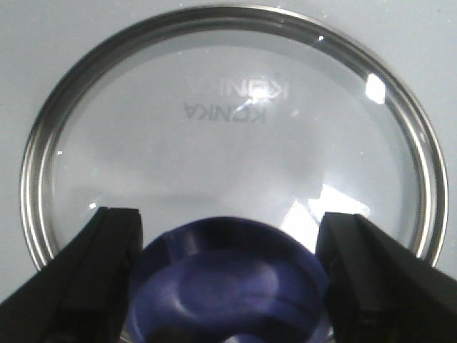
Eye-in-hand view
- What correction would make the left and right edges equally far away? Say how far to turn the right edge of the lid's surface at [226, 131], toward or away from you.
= Turn it away from me by 3 degrees
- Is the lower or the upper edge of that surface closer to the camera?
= Upper
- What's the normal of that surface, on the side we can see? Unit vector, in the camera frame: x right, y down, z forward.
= [-0.04, 0.34, -0.94]
